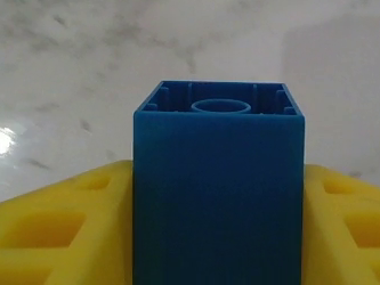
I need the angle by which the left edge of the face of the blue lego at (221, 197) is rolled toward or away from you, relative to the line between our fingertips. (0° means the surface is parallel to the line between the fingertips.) 4° away
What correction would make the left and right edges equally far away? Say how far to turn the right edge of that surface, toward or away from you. turn it 4° away from me
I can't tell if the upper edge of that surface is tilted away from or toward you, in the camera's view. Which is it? toward
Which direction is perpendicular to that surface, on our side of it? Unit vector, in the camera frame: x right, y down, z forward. x=-0.13, y=0.26, z=-0.96
